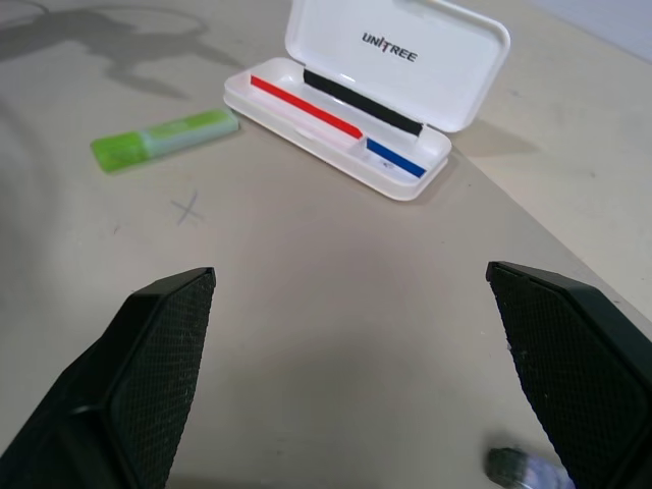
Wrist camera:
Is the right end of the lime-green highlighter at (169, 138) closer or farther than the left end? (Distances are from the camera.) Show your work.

Ends: right (237, 118); left (97, 161)
Axis, left to right (right, down, forward): [0.77, -0.41, 0.49]
Result: Farther.

